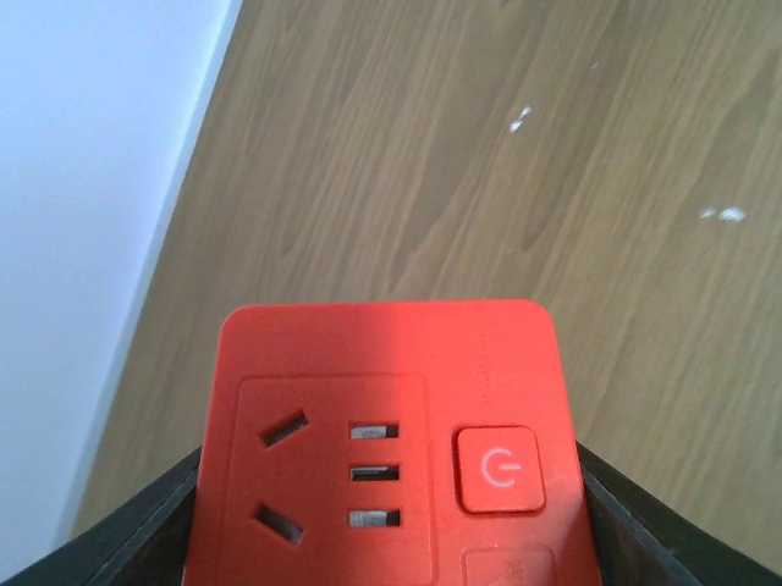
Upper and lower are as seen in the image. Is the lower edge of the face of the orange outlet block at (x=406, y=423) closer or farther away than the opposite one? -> Closer
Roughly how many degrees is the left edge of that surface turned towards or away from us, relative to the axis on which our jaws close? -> 0°
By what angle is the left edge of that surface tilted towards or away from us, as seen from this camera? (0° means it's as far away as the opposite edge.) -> Towards by 2°
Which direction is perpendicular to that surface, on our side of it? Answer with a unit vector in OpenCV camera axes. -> x=0.00, y=-0.40, z=-0.92
